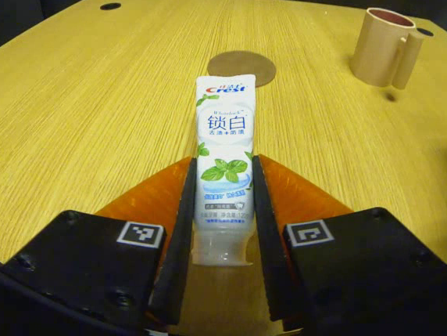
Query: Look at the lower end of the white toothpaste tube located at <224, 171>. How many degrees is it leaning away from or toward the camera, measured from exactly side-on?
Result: Toward by 1 degree
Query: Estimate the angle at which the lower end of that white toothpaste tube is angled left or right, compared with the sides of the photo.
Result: Left by 1 degree
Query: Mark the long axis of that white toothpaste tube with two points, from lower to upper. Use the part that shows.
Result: <222, 265> and <226, 74>
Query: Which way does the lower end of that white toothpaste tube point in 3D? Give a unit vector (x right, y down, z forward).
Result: (-0.02, 1.00, -0.03)
